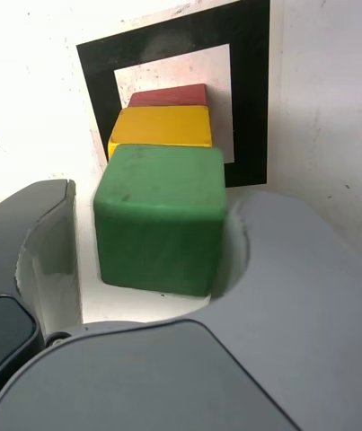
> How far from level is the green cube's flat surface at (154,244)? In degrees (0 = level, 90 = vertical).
5 degrees
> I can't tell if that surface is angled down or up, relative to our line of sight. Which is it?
down
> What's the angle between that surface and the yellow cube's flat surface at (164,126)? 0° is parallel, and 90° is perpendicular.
87 degrees
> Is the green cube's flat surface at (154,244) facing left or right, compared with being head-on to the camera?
left
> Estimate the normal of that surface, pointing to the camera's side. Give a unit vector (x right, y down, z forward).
x=-0.09, y=0.57, z=-0.82
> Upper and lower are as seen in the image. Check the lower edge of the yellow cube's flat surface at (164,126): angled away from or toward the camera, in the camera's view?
toward
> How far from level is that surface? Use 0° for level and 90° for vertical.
90 degrees
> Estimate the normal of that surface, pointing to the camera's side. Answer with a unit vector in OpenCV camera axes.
x=0.04, y=-0.79, z=-0.61
